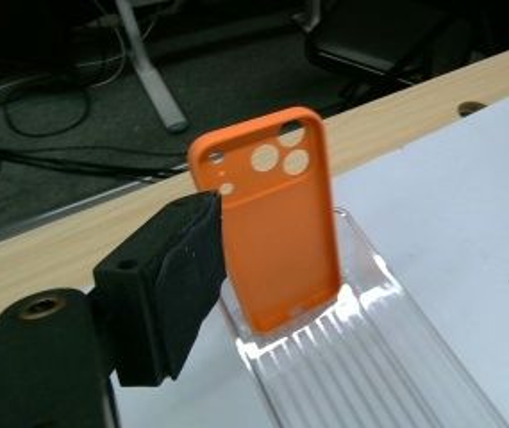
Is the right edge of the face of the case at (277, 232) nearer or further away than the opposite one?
further away
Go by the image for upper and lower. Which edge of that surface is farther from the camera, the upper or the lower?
lower
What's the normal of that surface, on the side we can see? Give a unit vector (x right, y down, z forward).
x=0.34, y=0.47, z=-0.81
